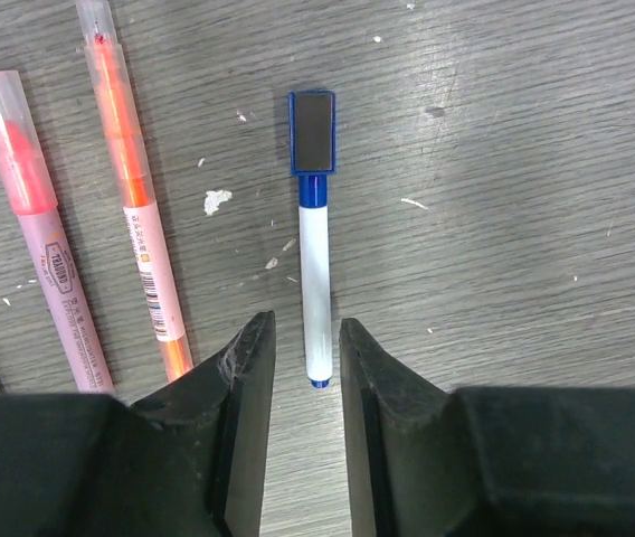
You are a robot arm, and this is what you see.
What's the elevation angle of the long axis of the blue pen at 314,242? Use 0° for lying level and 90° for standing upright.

4°

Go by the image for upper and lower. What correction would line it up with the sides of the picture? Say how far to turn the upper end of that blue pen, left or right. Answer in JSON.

{"turn": "right", "degrees": 2}

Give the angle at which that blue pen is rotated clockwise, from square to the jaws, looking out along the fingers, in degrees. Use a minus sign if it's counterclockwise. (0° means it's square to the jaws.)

-3

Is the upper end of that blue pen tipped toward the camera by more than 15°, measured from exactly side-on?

Yes

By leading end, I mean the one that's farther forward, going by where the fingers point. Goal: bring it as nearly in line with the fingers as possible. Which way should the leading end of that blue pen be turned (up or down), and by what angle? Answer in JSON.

{"turn": "down", "degrees": 69}

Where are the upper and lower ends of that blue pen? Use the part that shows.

308,91 and 319,387

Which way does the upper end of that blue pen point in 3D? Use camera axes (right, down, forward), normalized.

[-0.03, -0.87, -0.49]

